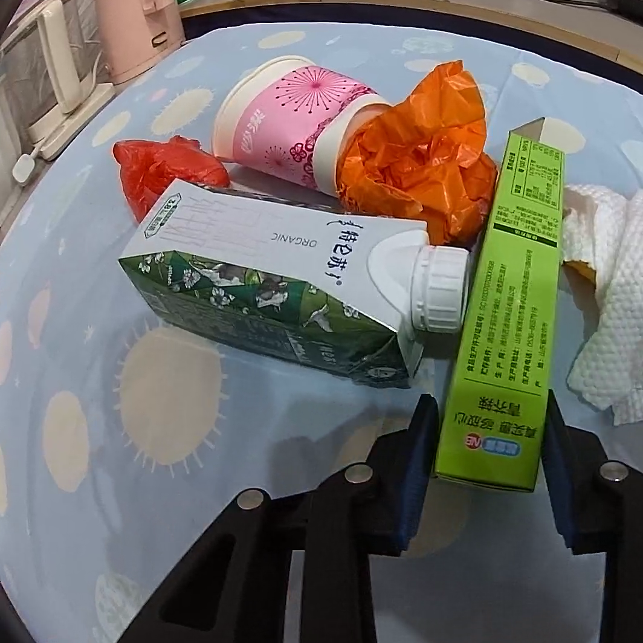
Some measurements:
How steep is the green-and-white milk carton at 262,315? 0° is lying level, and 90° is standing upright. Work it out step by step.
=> Ends: right 413,363; left 119,258
Axis, left to right (right, down, forward): [0.93, 0.29, -0.21]
Up: [-0.20, -0.44, -0.88]
Result: 7 degrees.
